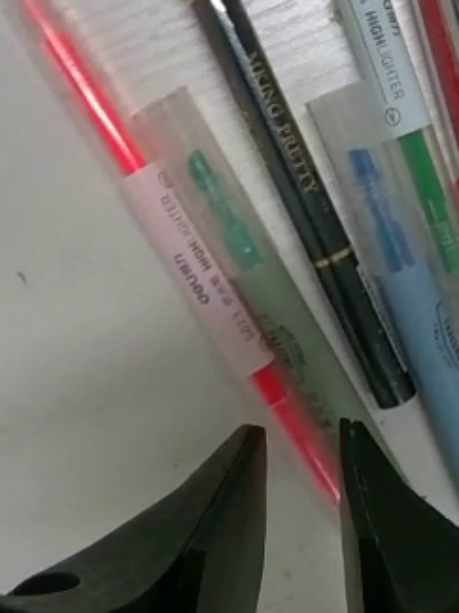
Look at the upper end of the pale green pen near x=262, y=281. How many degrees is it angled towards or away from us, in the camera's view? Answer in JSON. {"direction": "towards", "degrees": 4}
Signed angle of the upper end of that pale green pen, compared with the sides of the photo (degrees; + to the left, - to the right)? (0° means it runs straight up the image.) 30
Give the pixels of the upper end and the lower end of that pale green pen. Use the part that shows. x=156, y=102 and x=362, y=452
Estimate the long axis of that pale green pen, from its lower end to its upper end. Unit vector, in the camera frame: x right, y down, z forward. x=-0.51, y=-0.86, z=-0.07
